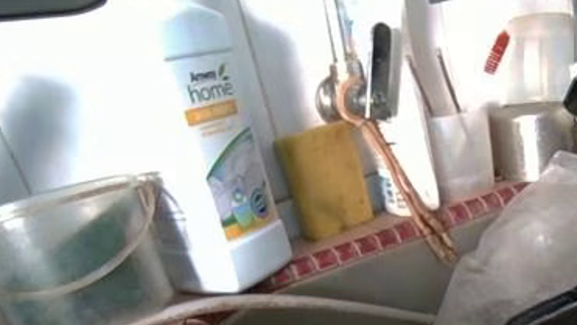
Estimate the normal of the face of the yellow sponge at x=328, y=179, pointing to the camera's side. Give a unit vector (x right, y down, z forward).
x=0.34, y=-0.02, z=-0.94
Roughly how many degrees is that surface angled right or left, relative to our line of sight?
Right by 23°
